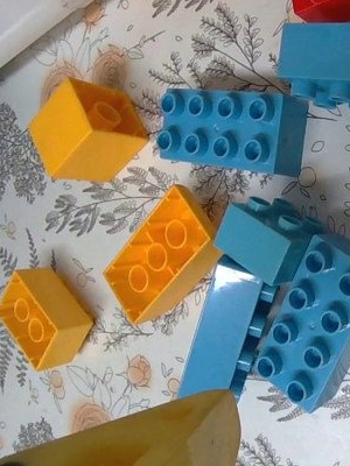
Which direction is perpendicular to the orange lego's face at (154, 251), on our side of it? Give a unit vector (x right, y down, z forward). x=-0.71, y=0.06, z=-0.70
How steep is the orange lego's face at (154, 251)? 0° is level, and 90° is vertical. 3°
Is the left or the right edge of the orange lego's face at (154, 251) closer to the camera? the right edge
